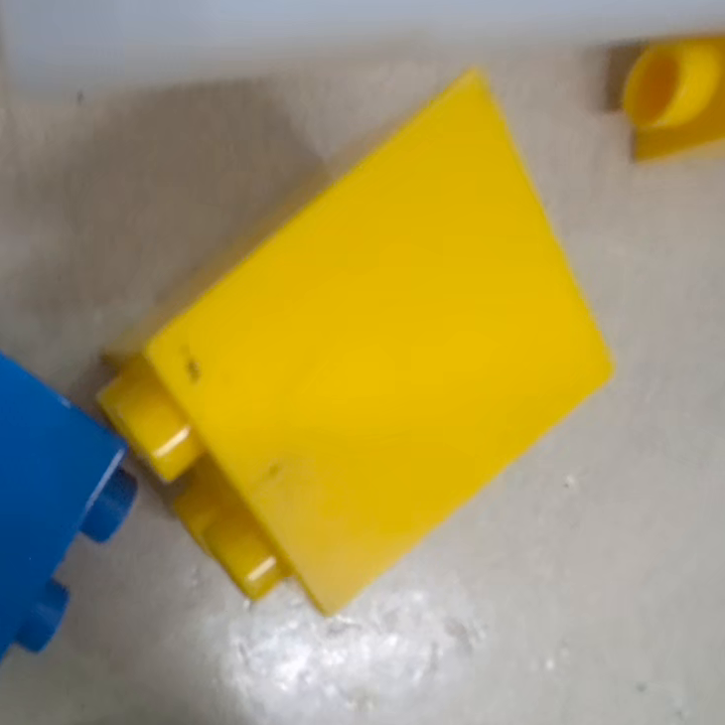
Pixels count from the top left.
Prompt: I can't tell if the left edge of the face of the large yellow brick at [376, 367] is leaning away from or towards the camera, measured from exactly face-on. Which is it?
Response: towards

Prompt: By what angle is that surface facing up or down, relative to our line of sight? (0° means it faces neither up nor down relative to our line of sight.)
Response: down by 2 degrees

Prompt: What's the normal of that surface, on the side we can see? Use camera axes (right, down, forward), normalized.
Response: x=0.46, y=0.02, z=-0.89

